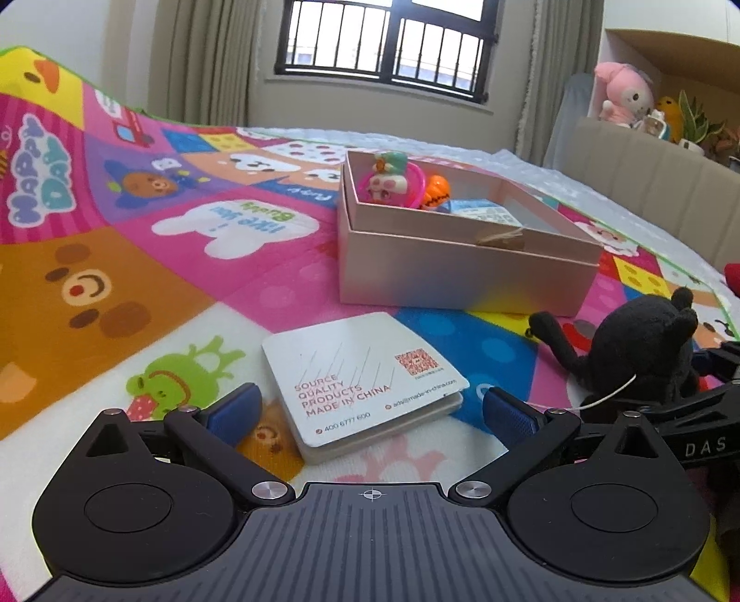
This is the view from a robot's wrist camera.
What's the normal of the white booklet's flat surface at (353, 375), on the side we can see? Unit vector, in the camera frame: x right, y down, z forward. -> [0.02, -0.86, -0.51]
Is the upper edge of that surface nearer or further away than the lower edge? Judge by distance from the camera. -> Further away
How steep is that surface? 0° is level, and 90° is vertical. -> 7 degrees
